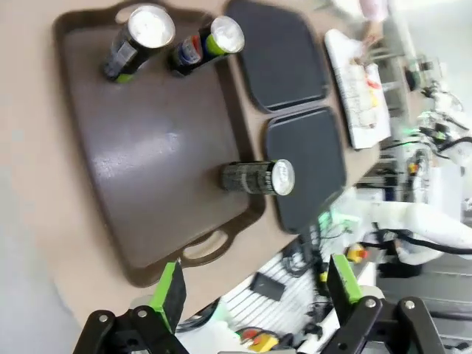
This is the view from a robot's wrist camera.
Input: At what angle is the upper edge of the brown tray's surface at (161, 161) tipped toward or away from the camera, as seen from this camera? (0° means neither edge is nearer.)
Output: away by 3°
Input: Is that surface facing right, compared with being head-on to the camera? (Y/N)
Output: Y
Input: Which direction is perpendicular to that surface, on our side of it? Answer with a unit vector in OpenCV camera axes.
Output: (0.66, 0.00, -0.75)
